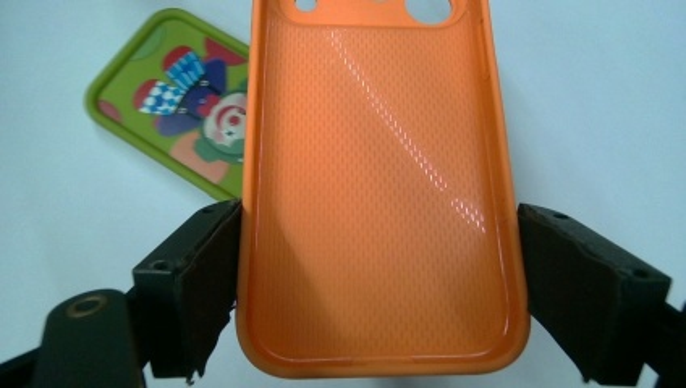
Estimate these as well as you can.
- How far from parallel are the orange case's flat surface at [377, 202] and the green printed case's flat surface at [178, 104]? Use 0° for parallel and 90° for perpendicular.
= 2 deg
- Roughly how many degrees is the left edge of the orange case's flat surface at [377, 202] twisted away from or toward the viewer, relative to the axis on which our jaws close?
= 2 deg toward the viewer
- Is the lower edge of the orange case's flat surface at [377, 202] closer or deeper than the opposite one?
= Closer
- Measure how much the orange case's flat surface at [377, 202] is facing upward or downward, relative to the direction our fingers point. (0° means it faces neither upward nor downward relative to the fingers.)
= 32 deg upward
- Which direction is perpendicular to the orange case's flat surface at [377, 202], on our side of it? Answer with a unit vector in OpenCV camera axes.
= [0.04, -0.24, -0.97]
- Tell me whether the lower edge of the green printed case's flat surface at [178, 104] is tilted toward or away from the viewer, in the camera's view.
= Toward the viewer
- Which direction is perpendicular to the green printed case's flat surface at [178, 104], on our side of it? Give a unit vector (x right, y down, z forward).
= [0.02, -0.23, -0.97]
